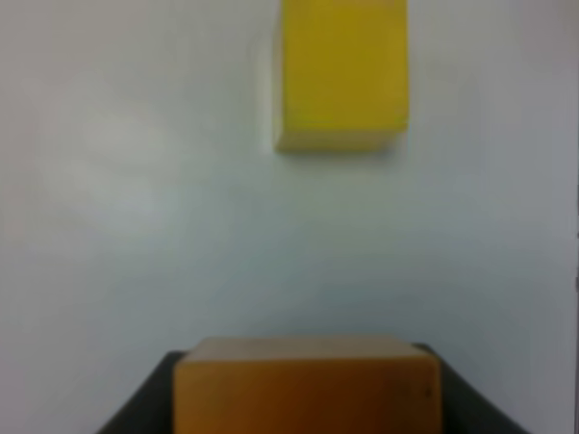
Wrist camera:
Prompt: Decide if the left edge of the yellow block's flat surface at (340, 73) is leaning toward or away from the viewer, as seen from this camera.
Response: Toward the viewer

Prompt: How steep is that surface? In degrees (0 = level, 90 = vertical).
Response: 6 deg

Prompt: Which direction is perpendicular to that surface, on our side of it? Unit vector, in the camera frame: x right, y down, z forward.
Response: x=0.12, y=0.00, z=-0.99

